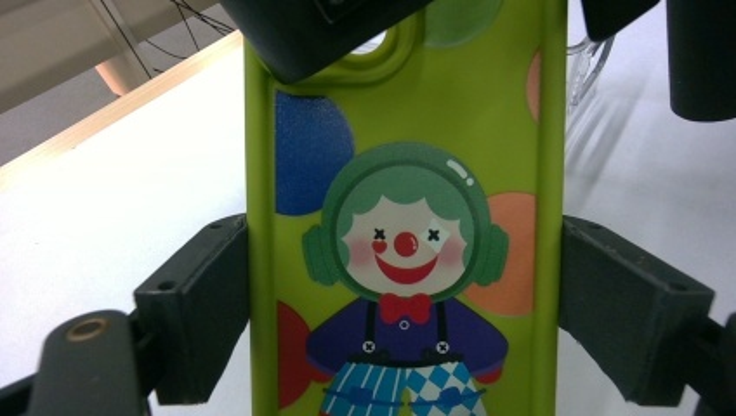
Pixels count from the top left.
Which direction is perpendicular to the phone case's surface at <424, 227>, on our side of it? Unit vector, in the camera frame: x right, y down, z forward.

x=-0.01, y=0.07, z=-1.00

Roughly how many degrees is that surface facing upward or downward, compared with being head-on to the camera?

Downward by 7°

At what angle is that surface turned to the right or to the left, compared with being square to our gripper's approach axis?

To the left by 1°

